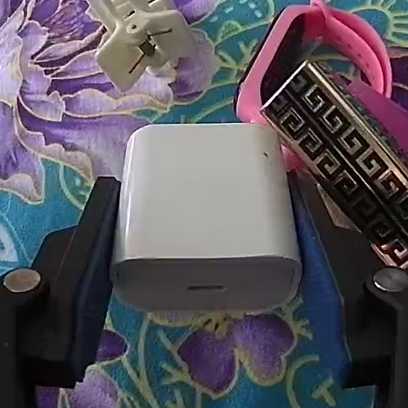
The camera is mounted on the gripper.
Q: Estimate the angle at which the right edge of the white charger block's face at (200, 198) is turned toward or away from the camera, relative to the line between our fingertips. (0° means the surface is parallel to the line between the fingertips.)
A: 4° toward
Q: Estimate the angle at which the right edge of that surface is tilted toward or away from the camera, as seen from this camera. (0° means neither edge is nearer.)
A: 5° toward
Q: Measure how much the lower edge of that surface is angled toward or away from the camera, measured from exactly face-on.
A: 35° toward
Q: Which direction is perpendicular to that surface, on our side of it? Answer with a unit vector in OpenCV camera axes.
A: (-0.07, -0.56, -0.83)
